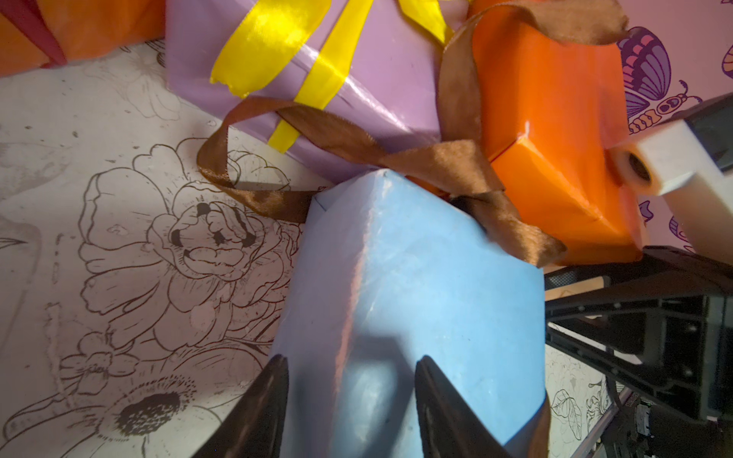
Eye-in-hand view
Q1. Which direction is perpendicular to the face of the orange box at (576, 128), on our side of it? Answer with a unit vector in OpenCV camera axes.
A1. x=0.52, y=-0.15, z=-0.84

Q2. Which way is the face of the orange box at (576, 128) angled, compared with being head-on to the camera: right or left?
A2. Right

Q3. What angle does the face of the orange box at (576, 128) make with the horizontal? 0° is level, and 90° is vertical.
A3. 1°

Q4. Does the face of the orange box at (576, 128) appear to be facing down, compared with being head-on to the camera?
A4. No

